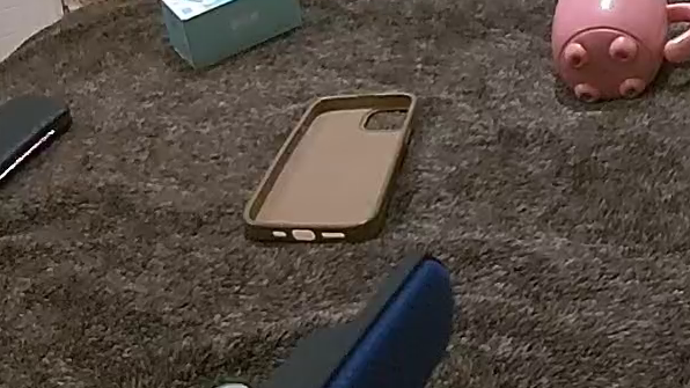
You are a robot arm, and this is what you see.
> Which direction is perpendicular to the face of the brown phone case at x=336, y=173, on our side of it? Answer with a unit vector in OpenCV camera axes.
[-0.20, -0.84, -0.51]
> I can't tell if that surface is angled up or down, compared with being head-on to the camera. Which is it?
Up.
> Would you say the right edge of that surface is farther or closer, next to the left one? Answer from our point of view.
Closer.
